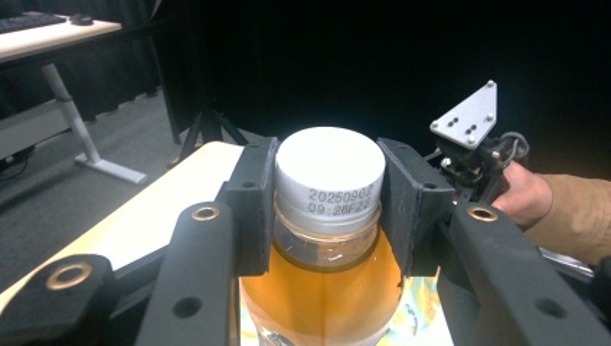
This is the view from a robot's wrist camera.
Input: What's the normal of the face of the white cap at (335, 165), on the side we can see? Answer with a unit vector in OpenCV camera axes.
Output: (0.01, -0.80, -0.60)
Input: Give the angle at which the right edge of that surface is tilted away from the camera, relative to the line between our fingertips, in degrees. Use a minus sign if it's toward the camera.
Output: 1
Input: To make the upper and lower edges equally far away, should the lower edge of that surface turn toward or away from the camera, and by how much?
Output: turn it away from the camera by 55 deg
